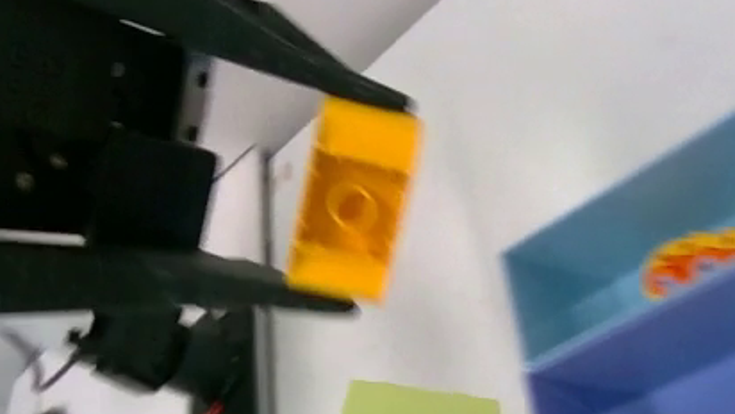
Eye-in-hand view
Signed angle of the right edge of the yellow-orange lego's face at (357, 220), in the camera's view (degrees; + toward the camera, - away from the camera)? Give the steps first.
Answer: Normal (right, down, forward): x=0.06, y=0.10, z=-0.99
Result: -3
